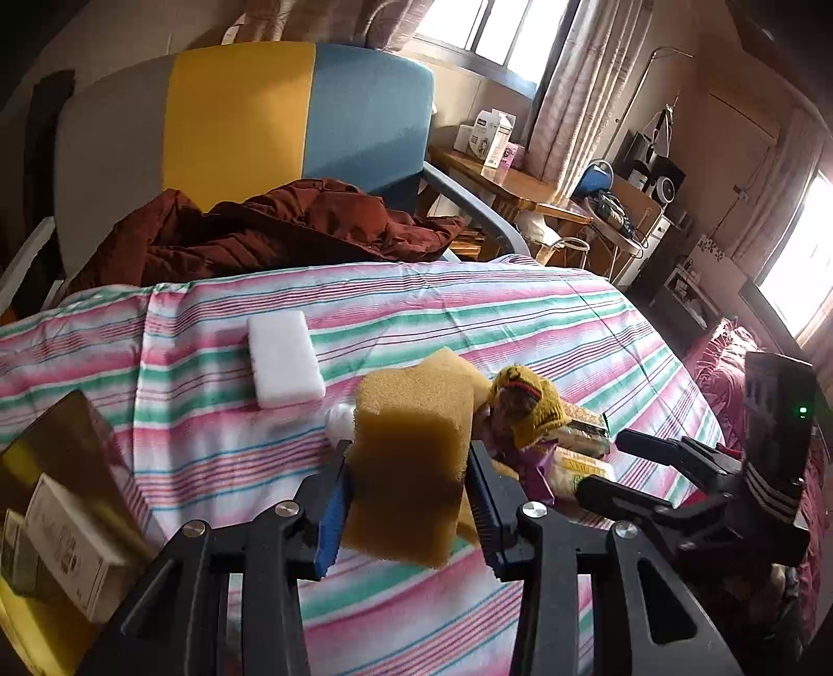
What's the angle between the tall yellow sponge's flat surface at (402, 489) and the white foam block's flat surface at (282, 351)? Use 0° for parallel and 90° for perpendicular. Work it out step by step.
Normal (right, down, forward): [-0.18, 0.18, -0.97]
Other normal: [0.29, -0.68, -0.68]
Result: 61 degrees.
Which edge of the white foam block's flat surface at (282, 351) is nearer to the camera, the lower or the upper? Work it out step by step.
Normal (right, down, forward): [0.29, -0.68, -0.68]
Result: Lower.
